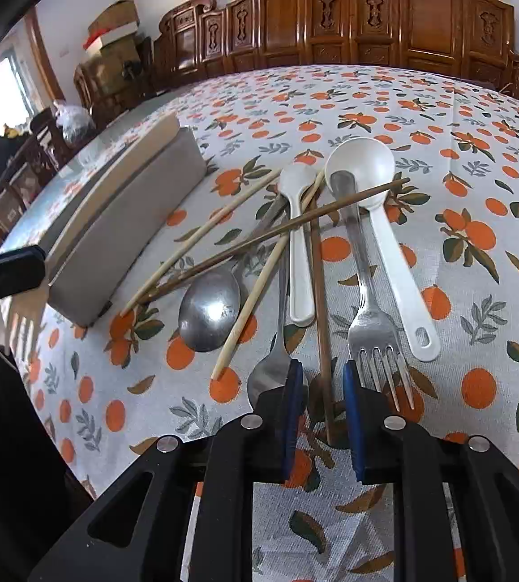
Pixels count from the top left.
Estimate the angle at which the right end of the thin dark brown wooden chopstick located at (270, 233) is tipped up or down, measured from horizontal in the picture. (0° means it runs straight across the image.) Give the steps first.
Ends: right (409, 179); left (138, 303)
Result: Up by 25°
